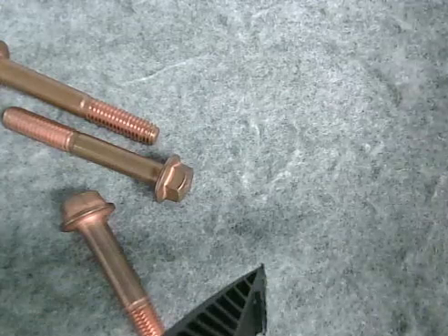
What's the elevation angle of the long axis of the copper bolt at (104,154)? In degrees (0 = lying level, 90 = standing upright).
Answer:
7°
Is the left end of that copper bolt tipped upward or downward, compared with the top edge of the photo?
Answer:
up
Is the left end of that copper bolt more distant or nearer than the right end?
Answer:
more distant
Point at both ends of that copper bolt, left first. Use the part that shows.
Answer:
(2,115) and (190,187)
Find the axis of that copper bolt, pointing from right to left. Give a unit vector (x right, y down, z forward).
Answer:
x=-0.92, y=-0.35, z=0.18
